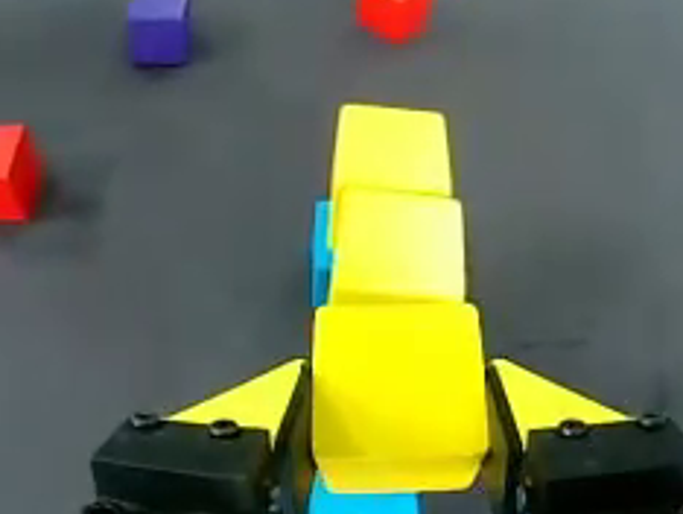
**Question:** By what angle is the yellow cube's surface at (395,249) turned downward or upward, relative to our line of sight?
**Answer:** 33 degrees up

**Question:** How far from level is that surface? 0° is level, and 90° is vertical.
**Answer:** 1 degree

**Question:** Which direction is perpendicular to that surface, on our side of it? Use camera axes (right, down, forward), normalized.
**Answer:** [0.05, -0.54, -0.84]

